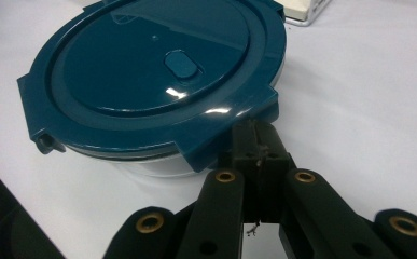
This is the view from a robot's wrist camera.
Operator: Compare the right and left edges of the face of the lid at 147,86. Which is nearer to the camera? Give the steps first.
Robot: Normal (right, down, forward): [-0.18, -0.53, -0.83]
Result: right
